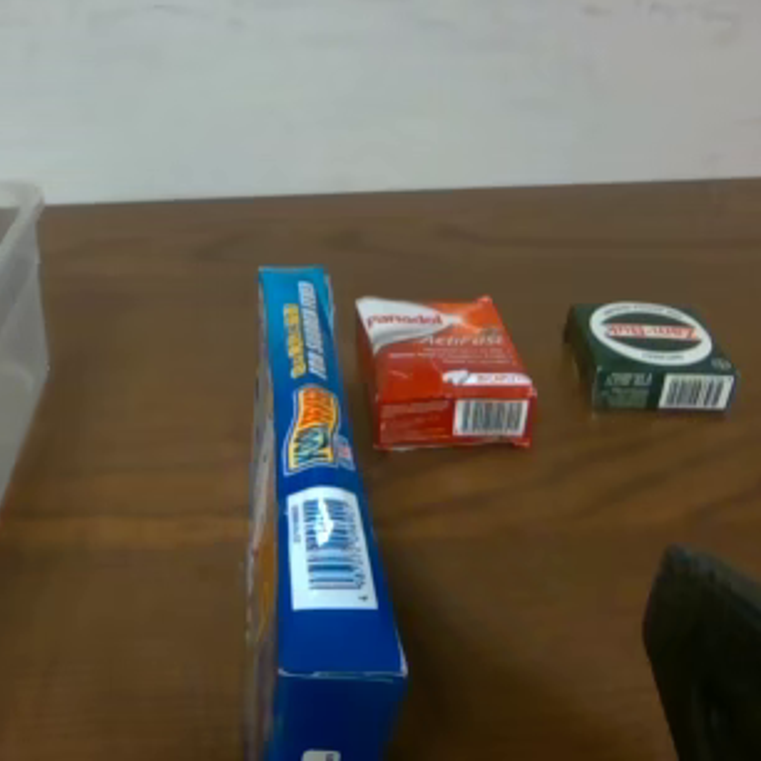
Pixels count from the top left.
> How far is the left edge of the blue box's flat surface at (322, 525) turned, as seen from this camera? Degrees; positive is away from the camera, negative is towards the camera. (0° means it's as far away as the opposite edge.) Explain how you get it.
Normal (right, down, forward): x=0.05, y=-0.80, z=-0.60
Result: -1
